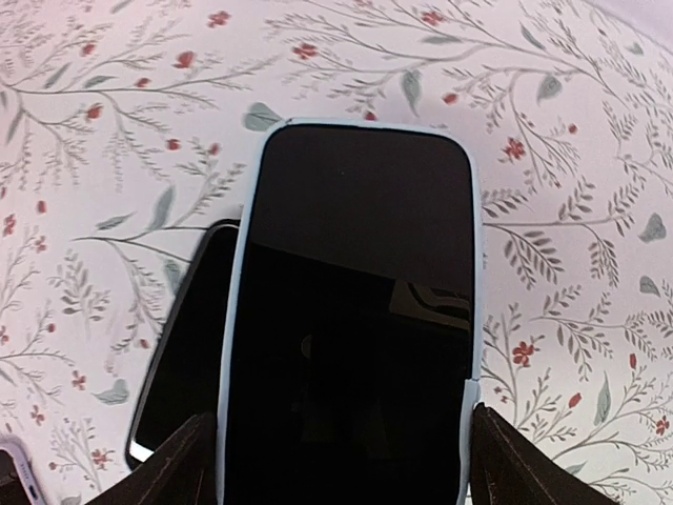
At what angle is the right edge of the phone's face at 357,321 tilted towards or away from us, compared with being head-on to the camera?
4 degrees away from us.
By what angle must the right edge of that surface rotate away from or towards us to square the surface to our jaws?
Turn it 1 degree towards us.
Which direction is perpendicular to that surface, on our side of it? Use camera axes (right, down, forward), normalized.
x=0.01, y=-0.26, z=-0.97
